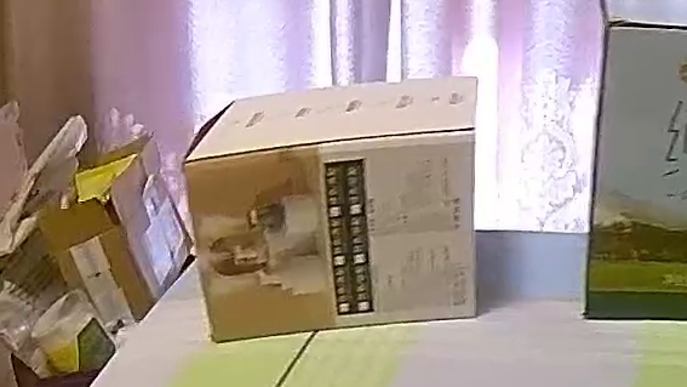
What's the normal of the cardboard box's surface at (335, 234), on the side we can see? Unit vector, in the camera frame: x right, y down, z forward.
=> (-0.11, 0.37, -0.92)
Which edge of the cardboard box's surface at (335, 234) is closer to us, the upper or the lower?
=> upper
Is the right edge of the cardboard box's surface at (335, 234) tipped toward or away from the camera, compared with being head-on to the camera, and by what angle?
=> toward by 7 deg
